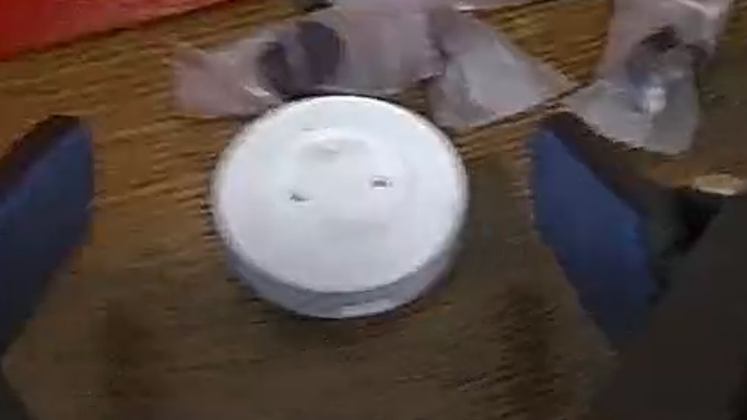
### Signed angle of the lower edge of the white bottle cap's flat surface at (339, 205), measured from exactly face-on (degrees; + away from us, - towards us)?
-28

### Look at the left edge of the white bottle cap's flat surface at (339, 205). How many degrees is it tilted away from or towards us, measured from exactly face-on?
4 degrees away from us

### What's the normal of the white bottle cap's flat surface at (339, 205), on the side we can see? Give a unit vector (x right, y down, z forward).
(-0.03, -0.46, -0.89)

